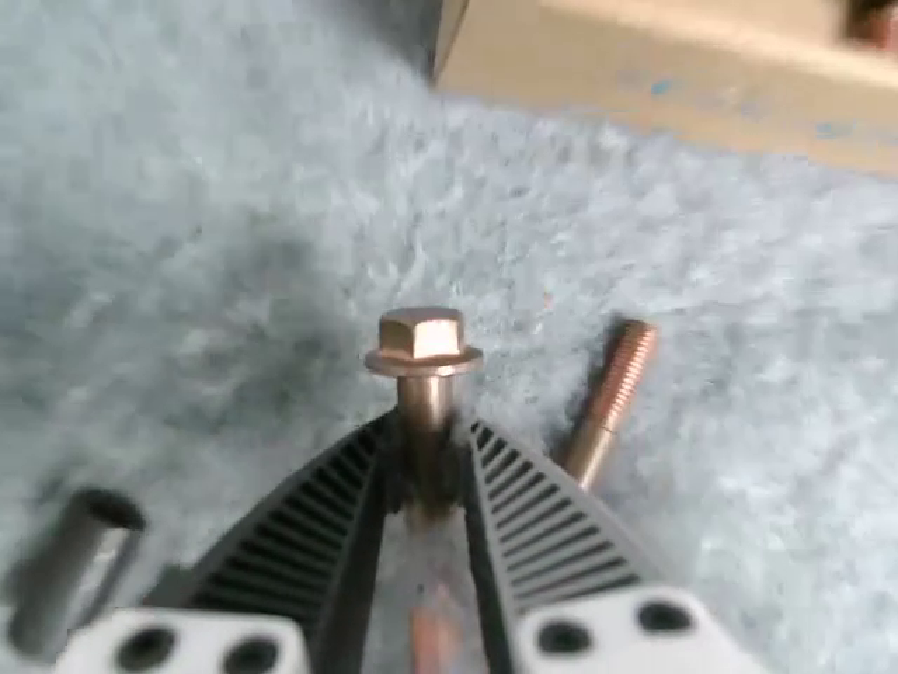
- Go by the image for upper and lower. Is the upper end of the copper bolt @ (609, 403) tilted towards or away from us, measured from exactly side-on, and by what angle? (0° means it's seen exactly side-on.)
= 3 degrees away
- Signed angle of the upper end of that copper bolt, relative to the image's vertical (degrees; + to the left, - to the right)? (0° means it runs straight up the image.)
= -25
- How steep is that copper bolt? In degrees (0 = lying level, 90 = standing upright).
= 0 degrees
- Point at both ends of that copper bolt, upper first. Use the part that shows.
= (647, 323) and (572, 483)
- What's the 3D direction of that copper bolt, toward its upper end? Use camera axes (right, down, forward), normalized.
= (0.44, -0.90, 0.04)
